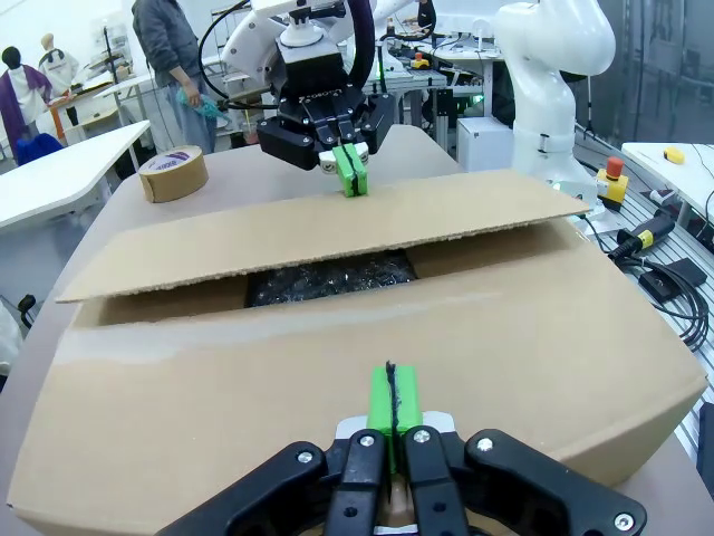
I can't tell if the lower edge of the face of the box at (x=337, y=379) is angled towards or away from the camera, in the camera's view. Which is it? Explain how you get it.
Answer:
Normal (right, down, forward): x=-0.08, y=-0.81, z=-0.58
Result: Towards
